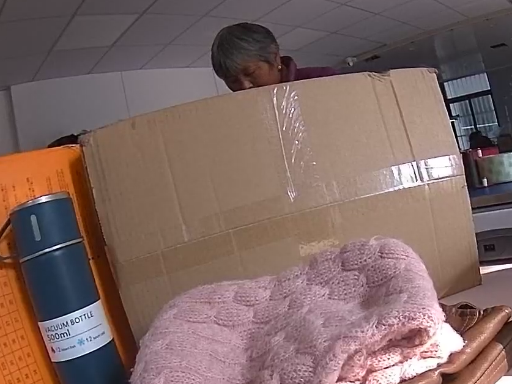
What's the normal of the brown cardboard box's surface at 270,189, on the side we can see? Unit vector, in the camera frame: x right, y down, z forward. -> (0.16, -0.13, -0.98)
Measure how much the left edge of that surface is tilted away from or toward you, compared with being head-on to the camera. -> 11 deg toward me
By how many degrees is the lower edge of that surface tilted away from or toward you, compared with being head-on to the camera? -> 8 deg toward me
